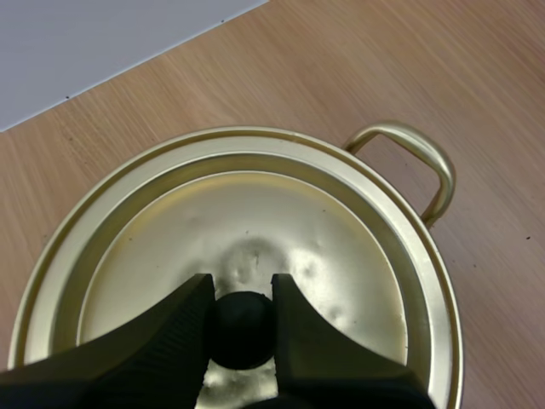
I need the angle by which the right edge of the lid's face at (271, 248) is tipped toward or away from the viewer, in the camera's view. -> 2° toward.
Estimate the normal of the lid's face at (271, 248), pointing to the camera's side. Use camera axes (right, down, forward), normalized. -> (-0.02, -0.26, -0.96)
